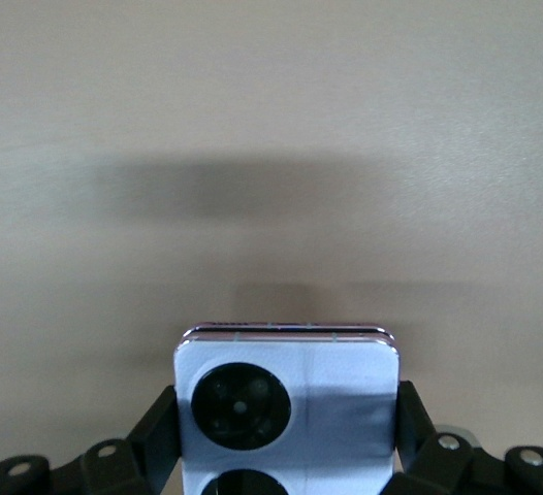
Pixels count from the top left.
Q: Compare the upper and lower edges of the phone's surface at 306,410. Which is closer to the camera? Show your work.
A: Normal (right, down, forward): [-0.05, 0.14, -0.99]
Result: upper
